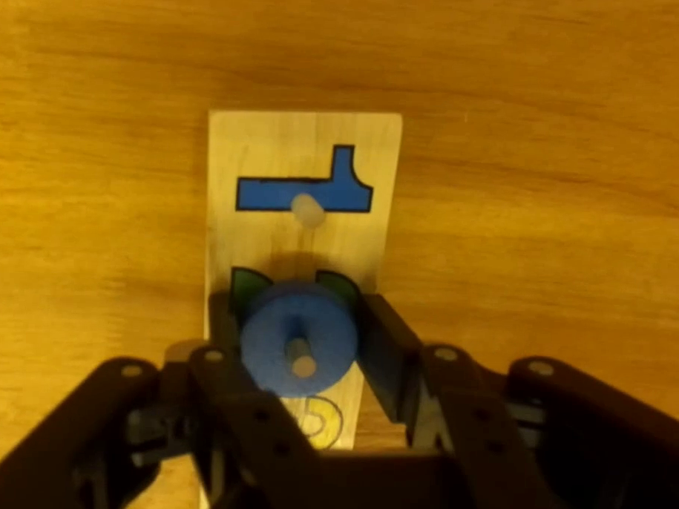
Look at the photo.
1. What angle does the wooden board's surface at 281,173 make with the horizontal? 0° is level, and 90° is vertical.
4°.
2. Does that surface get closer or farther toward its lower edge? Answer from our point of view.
Farther.
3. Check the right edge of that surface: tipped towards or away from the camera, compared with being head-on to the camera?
Away.
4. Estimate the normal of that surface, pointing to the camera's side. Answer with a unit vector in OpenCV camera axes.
[0.27, 0.29, -0.92]
